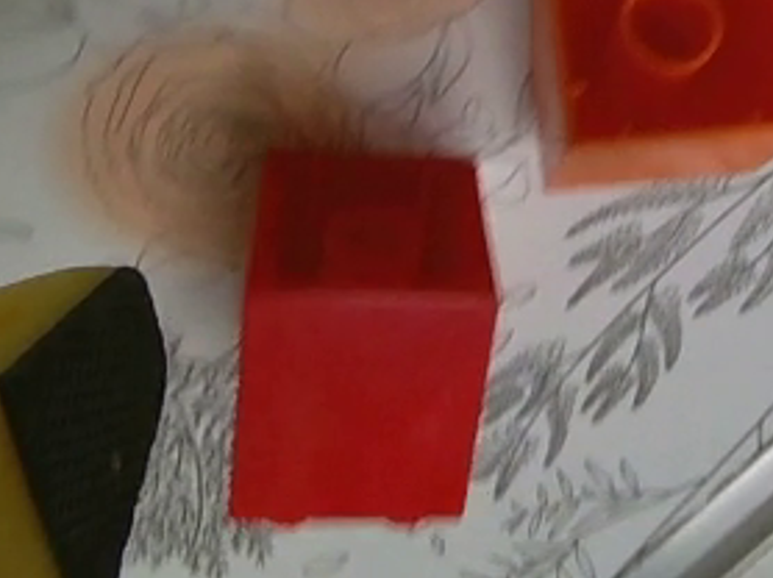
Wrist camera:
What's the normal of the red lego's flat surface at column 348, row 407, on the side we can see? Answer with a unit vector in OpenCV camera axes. x=0.04, y=0.63, z=-0.78
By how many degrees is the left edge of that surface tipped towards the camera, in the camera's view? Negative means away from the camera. 1
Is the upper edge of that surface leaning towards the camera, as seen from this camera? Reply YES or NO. YES
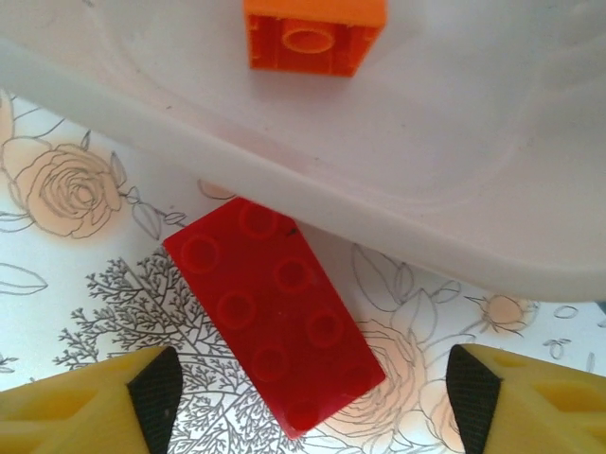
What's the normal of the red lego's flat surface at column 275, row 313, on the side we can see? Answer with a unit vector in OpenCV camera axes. x=0.14, y=0.03, z=-0.99
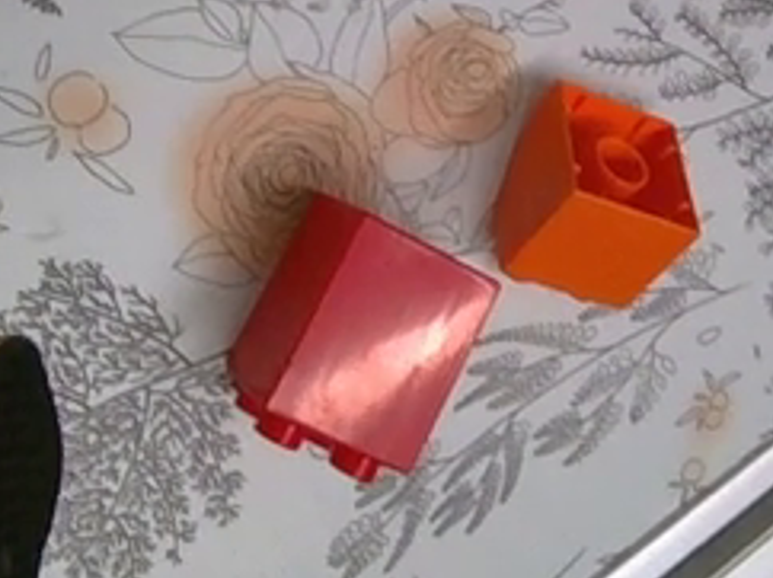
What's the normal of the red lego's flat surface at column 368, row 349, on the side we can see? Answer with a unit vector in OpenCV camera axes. x=0.32, y=0.19, z=-0.93
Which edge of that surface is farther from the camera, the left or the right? right
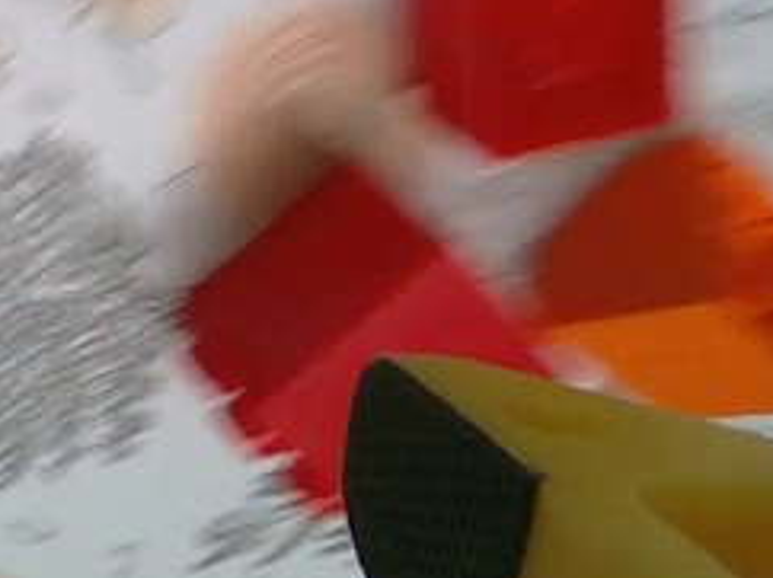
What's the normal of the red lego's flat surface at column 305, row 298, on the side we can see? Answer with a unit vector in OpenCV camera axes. x=-0.51, y=-0.55, z=-0.66
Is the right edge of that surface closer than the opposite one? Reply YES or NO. YES
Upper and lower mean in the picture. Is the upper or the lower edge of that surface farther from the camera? upper
